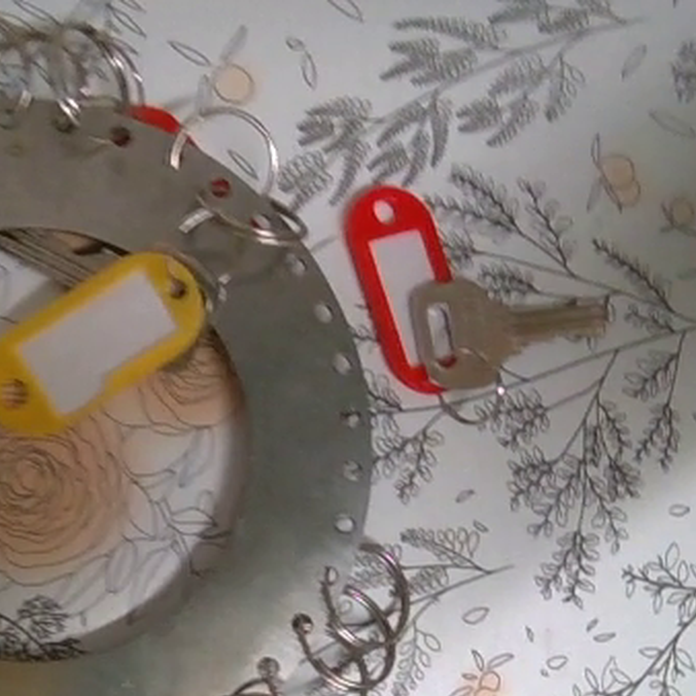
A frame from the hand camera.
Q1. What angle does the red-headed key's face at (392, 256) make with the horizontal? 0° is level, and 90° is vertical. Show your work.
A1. Normal (right, down, forward): x=0.39, y=-0.25, z=-0.89
Up: x=0.37, y=-0.23, z=-0.90
Result: 1 degree

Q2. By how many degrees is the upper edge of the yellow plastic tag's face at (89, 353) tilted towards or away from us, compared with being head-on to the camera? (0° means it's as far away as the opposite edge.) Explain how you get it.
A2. Normal (right, down, forward): x=0.25, y=-0.05, z=-0.97
Result: away from us by 3 degrees

